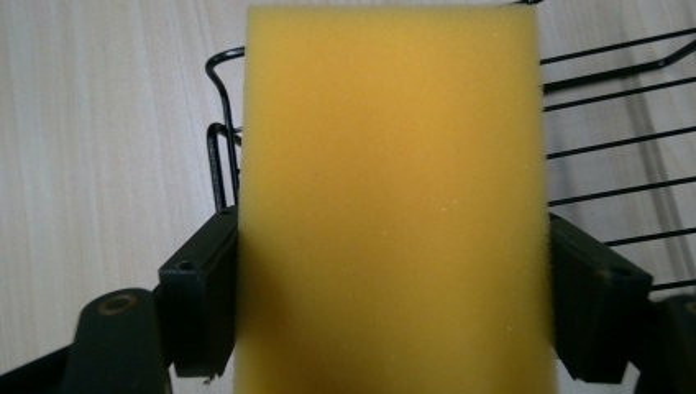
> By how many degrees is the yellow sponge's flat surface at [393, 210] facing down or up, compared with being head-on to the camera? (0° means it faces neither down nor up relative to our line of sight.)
Up by 1 degree
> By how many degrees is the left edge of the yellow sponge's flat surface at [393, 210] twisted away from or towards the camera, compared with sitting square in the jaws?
Away by 1 degree
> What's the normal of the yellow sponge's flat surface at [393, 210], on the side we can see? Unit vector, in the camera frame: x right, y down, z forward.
x=-0.02, y=-0.05, z=-1.00
